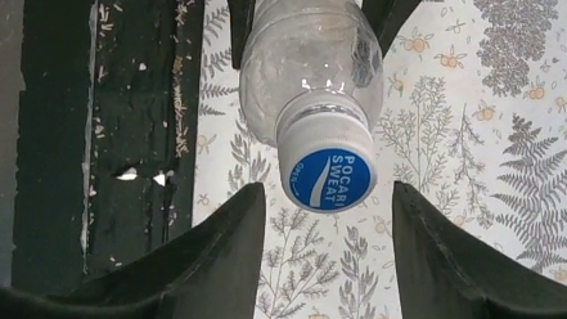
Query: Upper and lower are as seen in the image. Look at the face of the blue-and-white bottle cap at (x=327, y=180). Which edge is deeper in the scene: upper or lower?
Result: The lower edge.
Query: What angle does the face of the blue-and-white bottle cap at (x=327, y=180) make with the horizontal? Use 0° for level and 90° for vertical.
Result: 33 degrees.
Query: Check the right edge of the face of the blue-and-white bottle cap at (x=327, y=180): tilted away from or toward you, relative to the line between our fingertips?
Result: Away from me.
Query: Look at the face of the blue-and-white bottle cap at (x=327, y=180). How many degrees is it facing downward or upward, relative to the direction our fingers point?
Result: 17 degrees upward.
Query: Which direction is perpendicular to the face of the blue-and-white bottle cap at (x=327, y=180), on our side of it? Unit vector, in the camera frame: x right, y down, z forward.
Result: (0.06, 0.58, -0.81)
